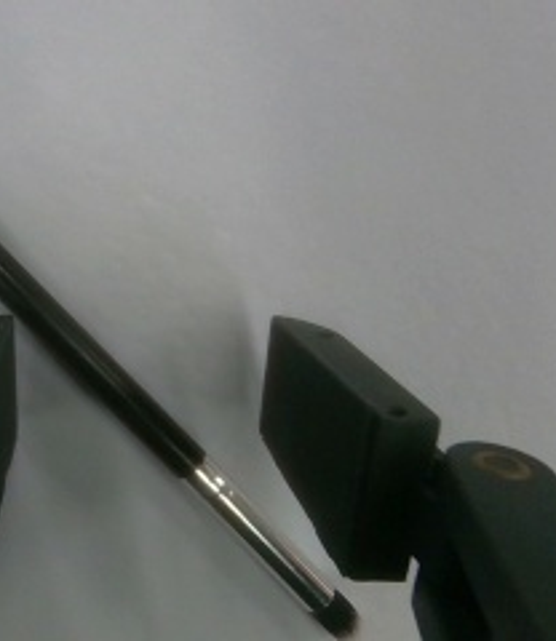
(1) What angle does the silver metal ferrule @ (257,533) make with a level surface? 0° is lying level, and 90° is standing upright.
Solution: 3°
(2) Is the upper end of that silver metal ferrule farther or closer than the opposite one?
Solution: Closer
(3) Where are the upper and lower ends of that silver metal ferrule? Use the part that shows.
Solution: (196,468) and (325,606)
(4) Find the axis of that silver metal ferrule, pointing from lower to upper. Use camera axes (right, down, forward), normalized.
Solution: [-0.60, -0.73, -0.31]
